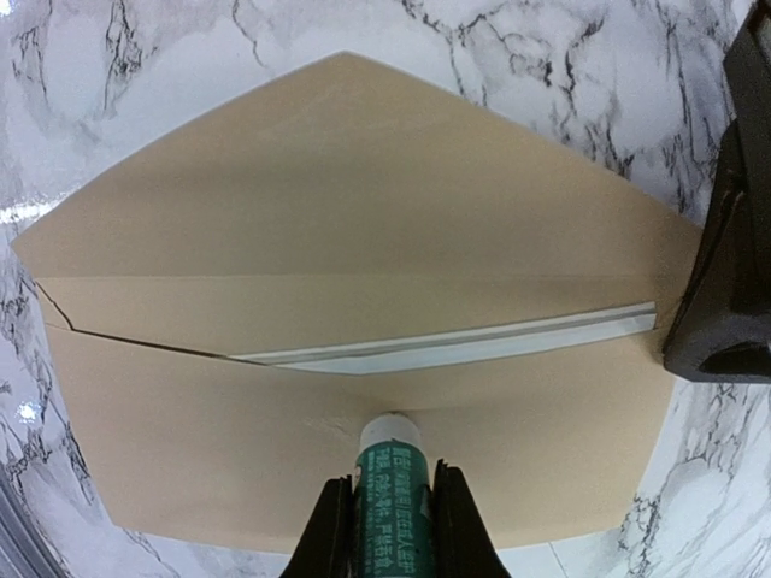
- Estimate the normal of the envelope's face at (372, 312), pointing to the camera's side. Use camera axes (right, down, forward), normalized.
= x=0.02, y=0.28, z=-0.96
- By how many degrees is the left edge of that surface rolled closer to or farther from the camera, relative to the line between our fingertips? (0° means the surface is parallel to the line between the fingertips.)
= 0 degrees
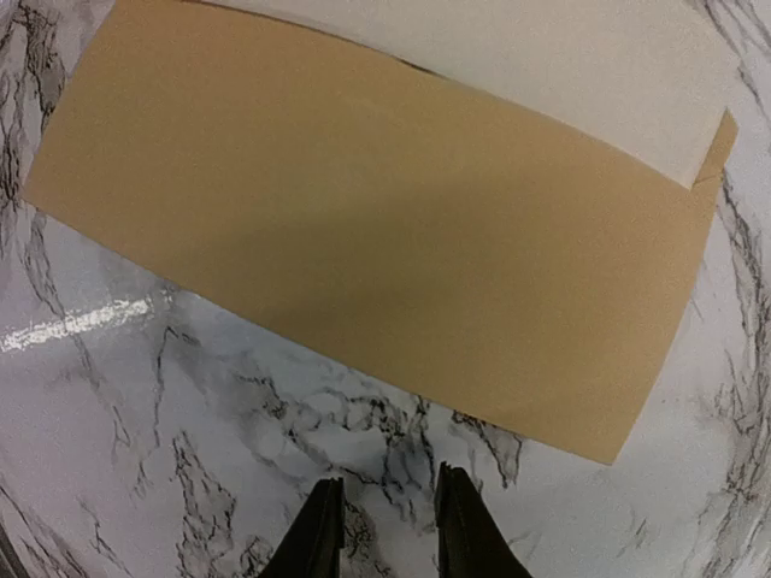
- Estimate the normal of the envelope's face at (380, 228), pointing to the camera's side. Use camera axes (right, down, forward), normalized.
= x=0.05, y=0.05, z=-1.00
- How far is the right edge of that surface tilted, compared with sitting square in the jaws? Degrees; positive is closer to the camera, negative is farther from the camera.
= -1
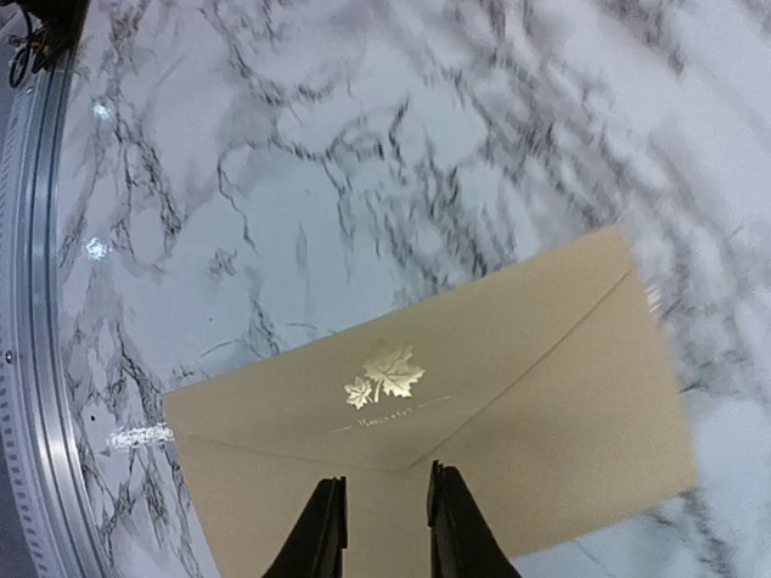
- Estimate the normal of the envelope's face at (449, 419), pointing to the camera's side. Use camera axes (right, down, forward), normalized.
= x=-0.24, y=-0.14, z=-0.96
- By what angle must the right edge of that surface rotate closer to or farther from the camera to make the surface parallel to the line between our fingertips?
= turn it farther from the camera by 16 degrees
